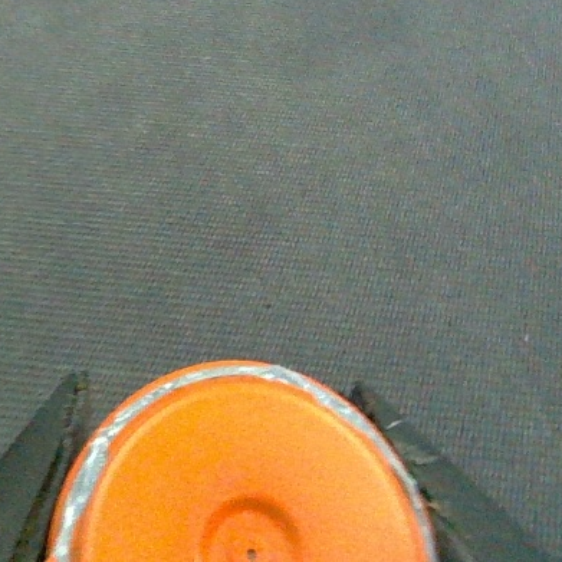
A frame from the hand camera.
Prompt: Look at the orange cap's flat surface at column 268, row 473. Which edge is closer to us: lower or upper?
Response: Lower.

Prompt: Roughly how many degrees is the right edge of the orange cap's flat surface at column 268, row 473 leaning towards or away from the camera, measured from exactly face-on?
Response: 6° away.

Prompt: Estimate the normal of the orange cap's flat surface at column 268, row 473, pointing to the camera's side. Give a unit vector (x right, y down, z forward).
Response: [0.11, -0.56, -0.82]

